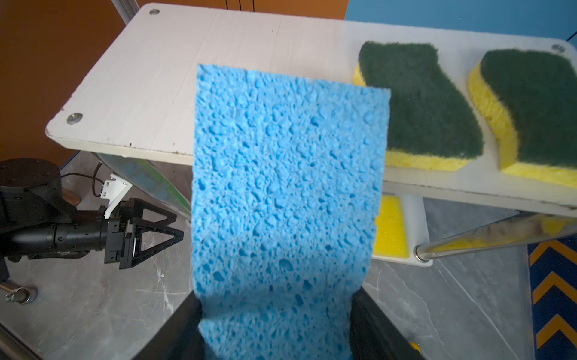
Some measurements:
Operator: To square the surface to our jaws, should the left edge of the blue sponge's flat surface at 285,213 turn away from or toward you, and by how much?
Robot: Turn it away from me by 3 degrees.
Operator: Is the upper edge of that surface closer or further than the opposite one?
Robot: Closer.
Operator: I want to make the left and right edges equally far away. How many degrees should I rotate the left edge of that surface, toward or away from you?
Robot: Turn it away from me by 5 degrees.
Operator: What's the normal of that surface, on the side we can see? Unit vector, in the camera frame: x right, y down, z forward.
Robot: (0.10, 0.13, -0.99)
